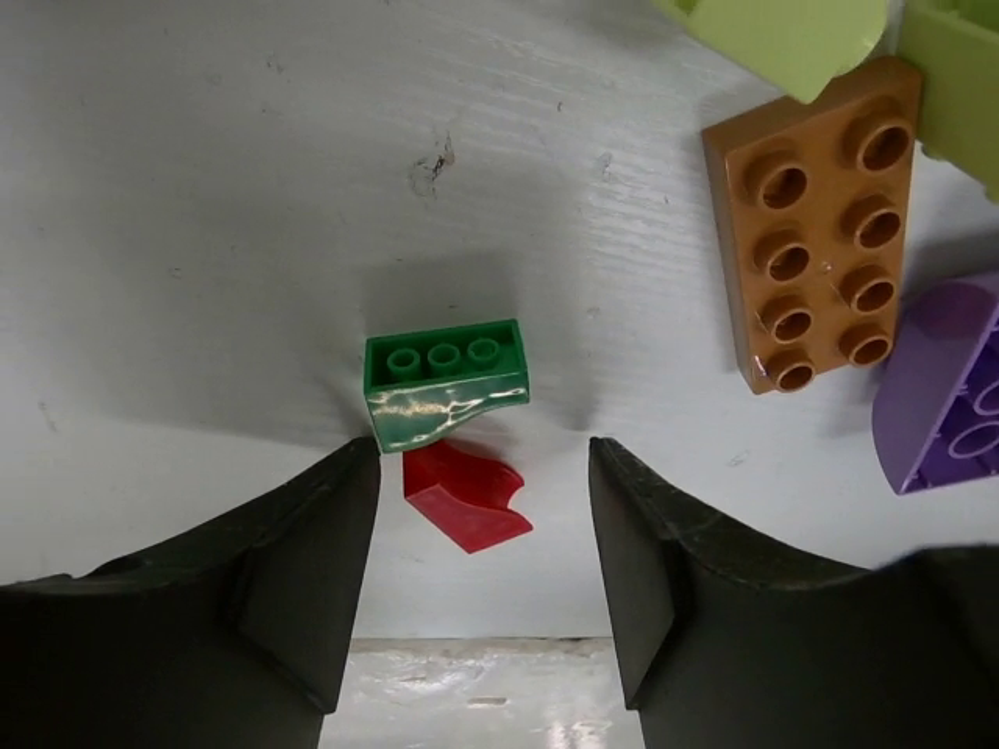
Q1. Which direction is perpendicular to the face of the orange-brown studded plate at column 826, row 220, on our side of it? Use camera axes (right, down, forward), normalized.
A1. x=0.09, y=0.69, z=-0.72

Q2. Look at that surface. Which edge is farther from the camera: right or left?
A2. Right.

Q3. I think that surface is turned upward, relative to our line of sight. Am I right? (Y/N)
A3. N

